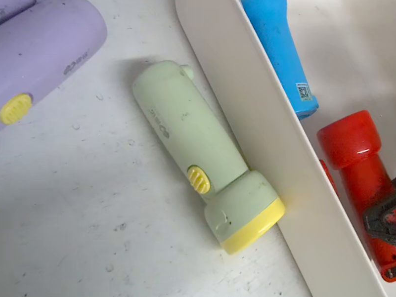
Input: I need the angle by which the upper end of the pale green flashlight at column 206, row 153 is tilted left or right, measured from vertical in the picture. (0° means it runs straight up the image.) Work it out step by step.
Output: Ends: upper column 149, row 65; lower column 260, row 237
Result: left by 33 degrees
